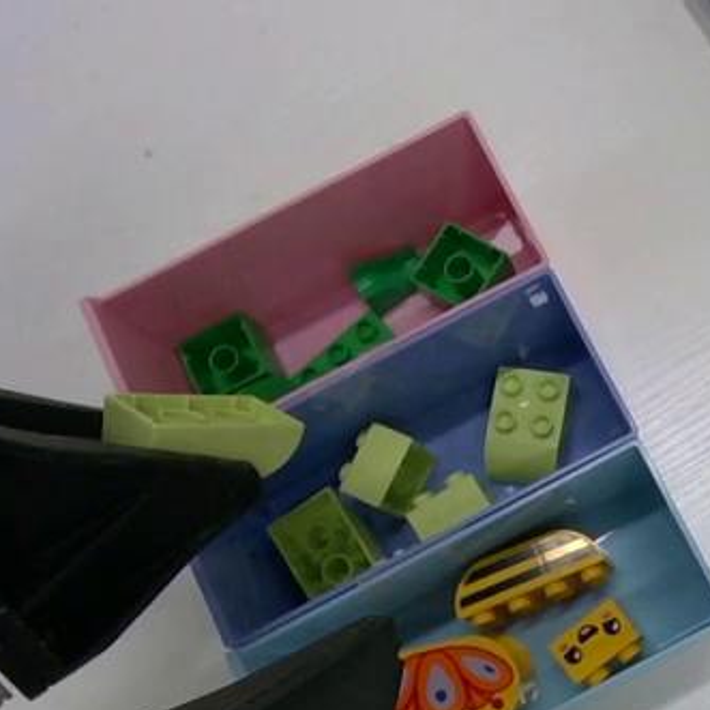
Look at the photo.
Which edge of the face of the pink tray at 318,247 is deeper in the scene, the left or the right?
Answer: The right edge.
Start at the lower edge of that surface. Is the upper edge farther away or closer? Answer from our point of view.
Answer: Closer.
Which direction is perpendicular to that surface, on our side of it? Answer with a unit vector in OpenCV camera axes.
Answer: x=0.34, y=0.82, z=-0.47
